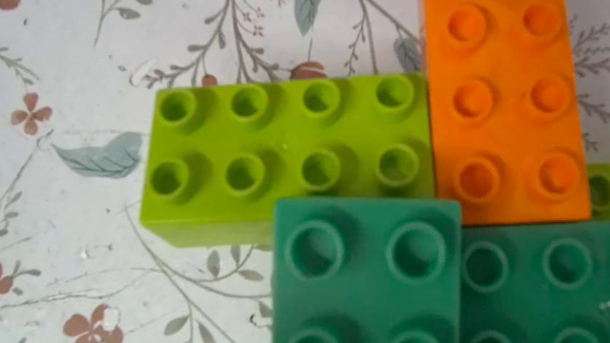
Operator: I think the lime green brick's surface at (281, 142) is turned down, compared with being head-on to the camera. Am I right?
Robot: nope
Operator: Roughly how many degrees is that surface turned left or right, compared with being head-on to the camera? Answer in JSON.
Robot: {"direction": "left", "degrees": 14}
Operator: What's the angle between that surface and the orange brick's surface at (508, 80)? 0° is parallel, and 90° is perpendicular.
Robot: 0°
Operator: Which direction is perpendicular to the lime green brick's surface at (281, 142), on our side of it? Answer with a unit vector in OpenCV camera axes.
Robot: (-0.18, -0.29, -0.94)
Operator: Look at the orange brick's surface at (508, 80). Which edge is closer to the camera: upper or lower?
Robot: lower
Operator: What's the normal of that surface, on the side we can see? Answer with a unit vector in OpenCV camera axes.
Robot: (-0.19, -0.29, -0.94)
